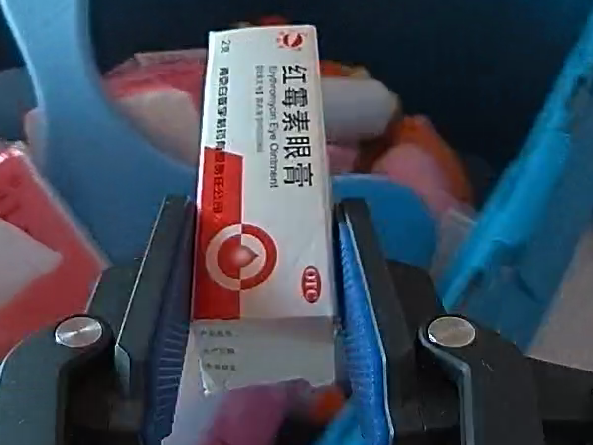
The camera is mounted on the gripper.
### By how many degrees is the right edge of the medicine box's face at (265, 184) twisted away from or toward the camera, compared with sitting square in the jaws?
Toward the camera by 3°

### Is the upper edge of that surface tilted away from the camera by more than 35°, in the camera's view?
No

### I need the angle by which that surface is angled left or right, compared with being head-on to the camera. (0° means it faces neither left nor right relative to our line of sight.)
Left by 4°

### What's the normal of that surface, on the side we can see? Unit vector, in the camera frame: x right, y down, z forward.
[-0.02, -0.37, -0.93]

